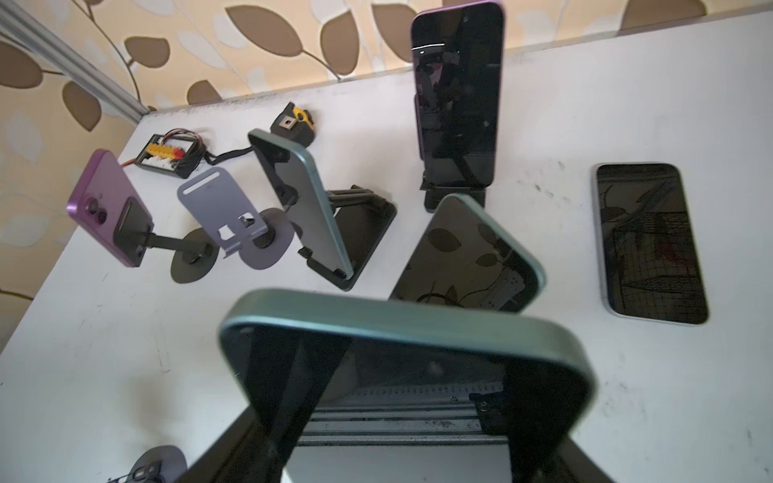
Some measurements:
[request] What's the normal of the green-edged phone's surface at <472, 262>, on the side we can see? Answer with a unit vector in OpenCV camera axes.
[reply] (-0.75, 0.19, -0.63)
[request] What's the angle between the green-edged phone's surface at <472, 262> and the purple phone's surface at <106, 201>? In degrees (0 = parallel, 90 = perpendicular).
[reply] 25°
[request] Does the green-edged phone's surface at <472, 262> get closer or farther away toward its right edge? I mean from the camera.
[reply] closer
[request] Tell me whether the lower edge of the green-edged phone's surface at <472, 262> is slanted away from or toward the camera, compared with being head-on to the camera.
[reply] away from the camera
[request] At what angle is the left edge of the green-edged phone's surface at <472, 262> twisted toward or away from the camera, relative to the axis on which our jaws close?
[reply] away from the camera by 48°
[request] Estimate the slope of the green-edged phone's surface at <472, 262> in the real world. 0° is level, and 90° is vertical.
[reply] 46°
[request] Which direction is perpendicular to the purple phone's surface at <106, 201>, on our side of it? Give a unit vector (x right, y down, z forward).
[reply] (0.92, 0.11, 0.37)
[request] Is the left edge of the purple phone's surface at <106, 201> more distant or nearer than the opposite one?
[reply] nearer
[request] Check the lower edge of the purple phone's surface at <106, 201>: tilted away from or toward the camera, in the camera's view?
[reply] away from the camera
